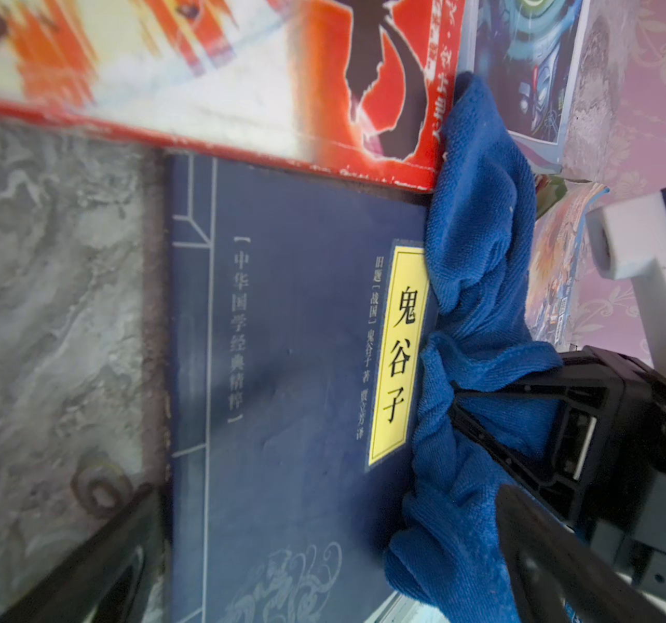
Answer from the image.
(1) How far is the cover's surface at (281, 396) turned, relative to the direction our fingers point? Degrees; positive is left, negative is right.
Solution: -44
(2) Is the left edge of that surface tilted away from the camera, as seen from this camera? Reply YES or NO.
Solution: NO
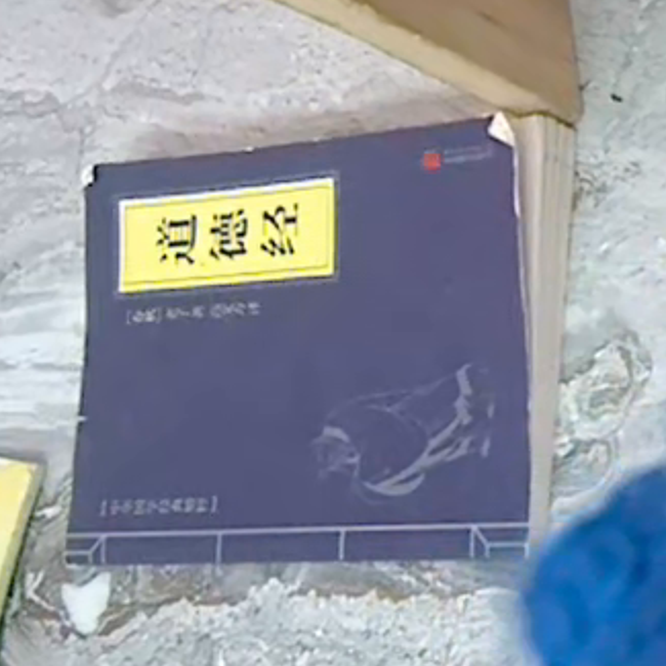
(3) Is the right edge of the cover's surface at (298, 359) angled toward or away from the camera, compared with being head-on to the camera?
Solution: Toward
